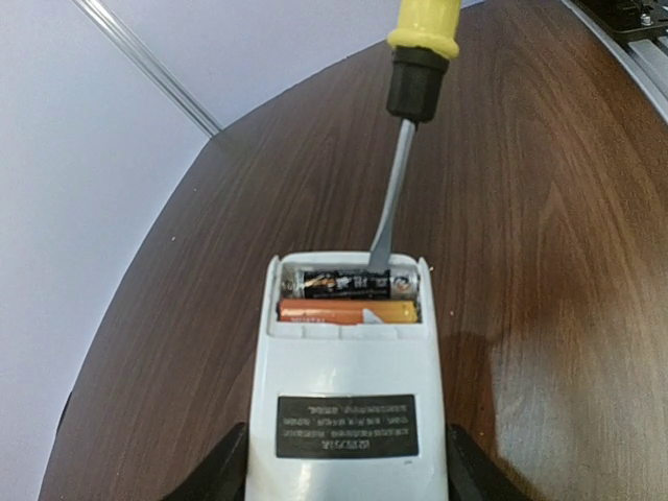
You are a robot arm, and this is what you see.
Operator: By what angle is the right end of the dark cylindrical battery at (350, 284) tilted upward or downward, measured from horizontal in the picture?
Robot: 0°
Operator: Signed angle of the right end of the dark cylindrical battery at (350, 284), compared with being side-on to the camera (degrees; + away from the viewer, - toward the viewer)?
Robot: 0
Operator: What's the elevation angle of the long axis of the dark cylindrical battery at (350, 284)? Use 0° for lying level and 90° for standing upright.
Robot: 32°
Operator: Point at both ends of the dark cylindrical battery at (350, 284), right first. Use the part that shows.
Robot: (418, 284) and (282, 284)
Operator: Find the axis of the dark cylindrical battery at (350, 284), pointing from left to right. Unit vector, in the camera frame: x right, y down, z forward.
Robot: x=1.00, y=0.00, z=-0.05
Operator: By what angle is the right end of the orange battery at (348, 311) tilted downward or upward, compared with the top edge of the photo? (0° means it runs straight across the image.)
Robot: 2° down
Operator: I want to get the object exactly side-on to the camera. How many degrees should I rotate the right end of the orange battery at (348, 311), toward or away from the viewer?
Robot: turn it 1° away from the viewer
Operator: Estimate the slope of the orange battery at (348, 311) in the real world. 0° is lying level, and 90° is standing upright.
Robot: 33°
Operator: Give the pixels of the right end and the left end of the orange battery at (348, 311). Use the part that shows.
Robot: (417, 313) and (279, 308)
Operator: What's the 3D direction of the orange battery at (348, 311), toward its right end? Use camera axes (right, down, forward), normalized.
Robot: x=1.00, y=0.03, z=-0.06
